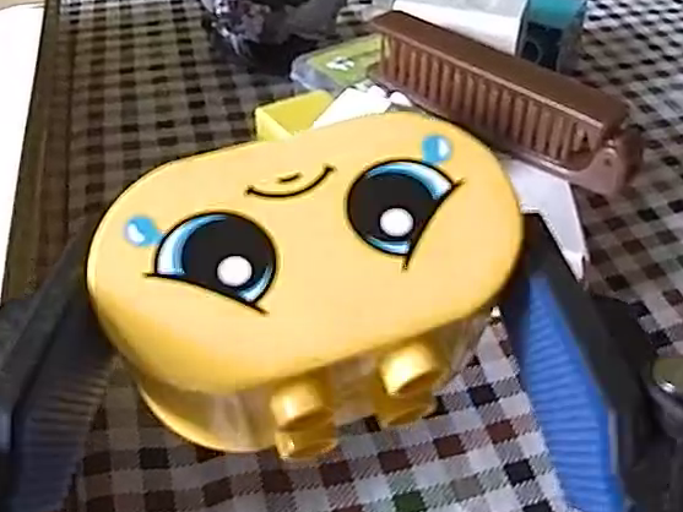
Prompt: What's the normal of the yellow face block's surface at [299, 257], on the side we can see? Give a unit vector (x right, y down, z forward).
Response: [0.04, -0.50, -0.87]

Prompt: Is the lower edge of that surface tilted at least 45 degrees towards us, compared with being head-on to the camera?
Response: No

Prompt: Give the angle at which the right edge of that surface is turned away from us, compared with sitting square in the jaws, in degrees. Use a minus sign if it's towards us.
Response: 0

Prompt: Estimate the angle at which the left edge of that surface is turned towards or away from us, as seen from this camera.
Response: 0 degrees

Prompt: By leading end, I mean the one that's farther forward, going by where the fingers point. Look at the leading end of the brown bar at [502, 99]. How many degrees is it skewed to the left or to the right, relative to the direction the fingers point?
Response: Left by 42 degrees

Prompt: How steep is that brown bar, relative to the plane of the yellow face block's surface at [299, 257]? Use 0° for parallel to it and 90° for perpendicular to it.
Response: 11 degrees

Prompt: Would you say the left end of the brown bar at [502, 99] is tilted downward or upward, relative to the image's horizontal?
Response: Up

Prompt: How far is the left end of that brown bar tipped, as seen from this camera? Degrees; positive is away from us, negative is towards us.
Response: 27

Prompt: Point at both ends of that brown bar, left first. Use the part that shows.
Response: [365, 32] and [638, 167]

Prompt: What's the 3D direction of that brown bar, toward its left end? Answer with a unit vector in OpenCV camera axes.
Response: [-0.69, -0.52, 0.50]

